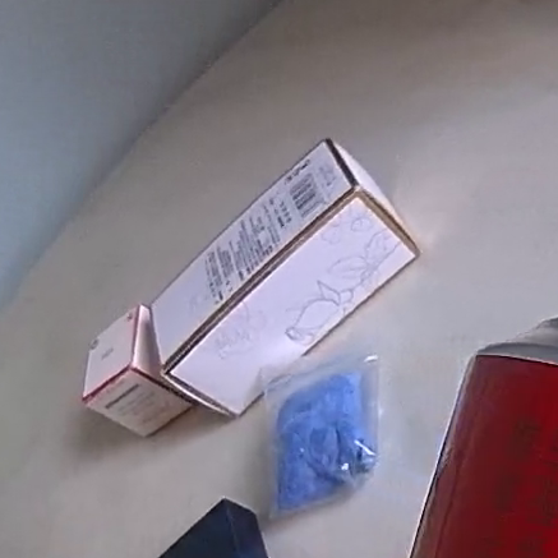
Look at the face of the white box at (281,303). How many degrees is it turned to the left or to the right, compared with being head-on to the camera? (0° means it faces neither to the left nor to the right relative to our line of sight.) 17 degrees right
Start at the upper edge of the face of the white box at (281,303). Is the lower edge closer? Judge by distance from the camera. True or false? false
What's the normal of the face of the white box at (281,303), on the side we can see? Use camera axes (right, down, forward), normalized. x=0.23, y=0.54, z=-0.81
